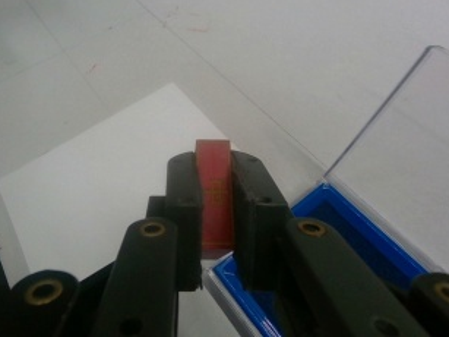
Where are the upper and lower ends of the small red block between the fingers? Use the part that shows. (x=213, y=139) and (x=221, y=258)
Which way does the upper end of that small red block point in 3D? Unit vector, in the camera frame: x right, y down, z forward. x=-0.08, y=-0.91, z=0.41
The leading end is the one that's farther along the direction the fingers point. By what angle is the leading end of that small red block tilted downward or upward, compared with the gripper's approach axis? up by 46 degrees
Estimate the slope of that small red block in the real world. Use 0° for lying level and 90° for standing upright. 6 degrees
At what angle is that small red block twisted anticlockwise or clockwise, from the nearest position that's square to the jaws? anticlockwise by 2 degrees
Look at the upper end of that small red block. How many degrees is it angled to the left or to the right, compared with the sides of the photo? left by 4 degrees
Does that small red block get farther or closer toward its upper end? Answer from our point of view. farther
